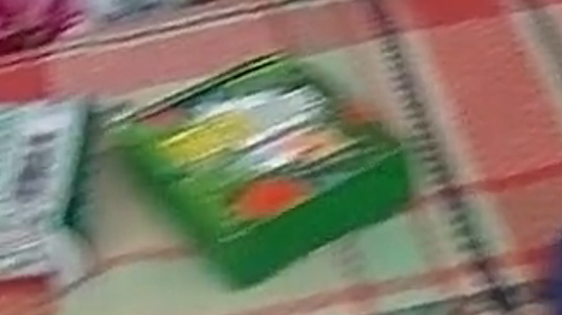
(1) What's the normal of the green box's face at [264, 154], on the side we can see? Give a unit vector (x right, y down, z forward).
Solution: [-0.08, -0.77, -0.63]
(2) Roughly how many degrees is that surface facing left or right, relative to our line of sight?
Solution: Left by 8°.
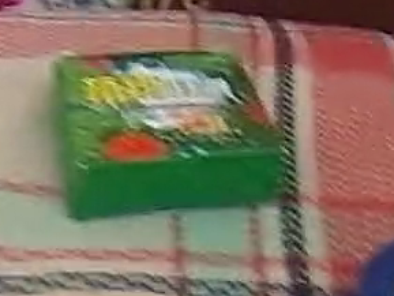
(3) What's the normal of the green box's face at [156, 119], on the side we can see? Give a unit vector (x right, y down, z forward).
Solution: [0.15, -0.81, -0.56]
